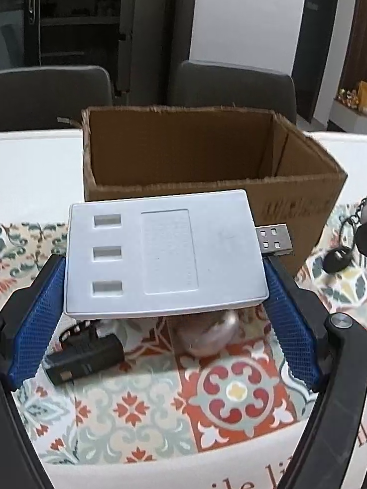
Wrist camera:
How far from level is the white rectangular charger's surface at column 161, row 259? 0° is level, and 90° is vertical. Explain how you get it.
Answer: Normal (right, down, forward): x=0.01, y=-0.35, z=-0.94
Up: x=0.12, y=-0.70, z=-0.70
Result: 25 degrees.
